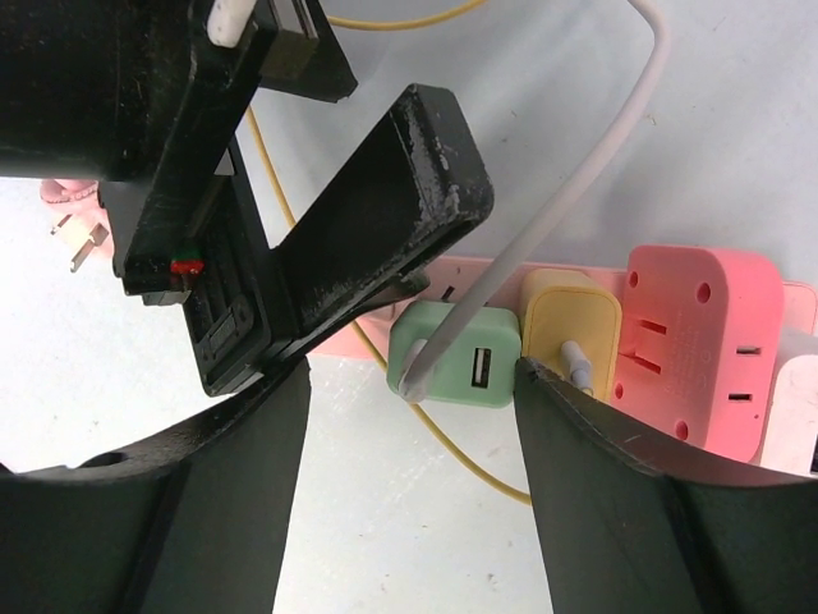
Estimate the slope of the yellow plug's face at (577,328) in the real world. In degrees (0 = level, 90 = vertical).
1 deg
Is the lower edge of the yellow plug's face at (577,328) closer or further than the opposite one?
Further
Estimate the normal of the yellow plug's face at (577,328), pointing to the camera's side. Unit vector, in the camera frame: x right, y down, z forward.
[-0.13, 0.15, -0.98]
